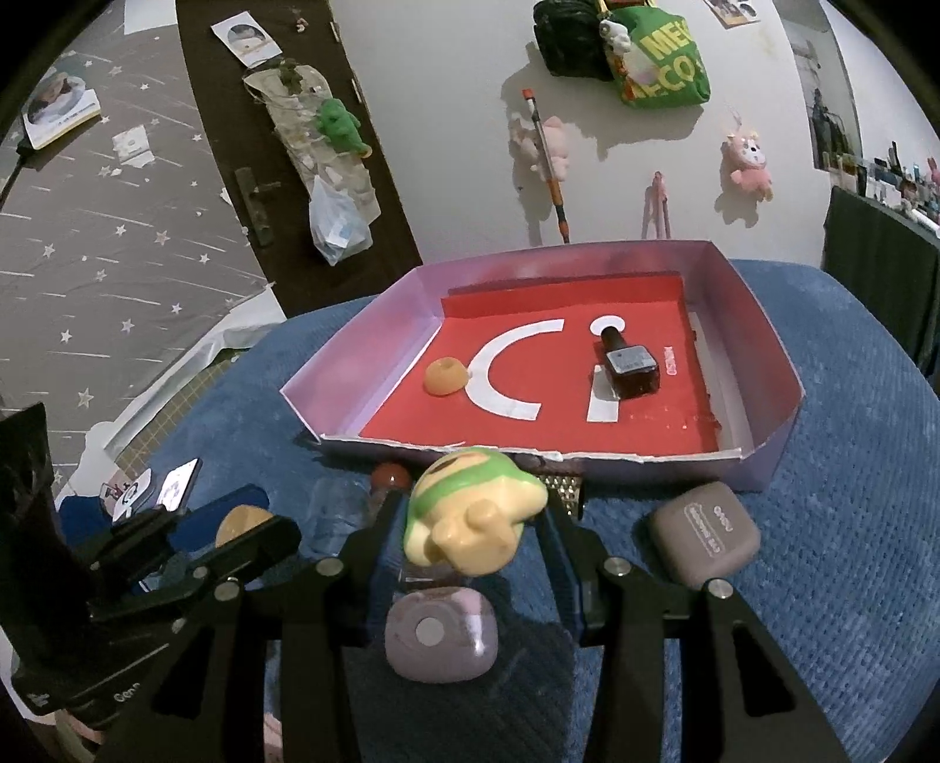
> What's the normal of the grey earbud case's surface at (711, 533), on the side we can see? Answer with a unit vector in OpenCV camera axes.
x=-0.31, y=-0.75, z=-0.59
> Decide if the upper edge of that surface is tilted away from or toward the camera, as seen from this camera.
away
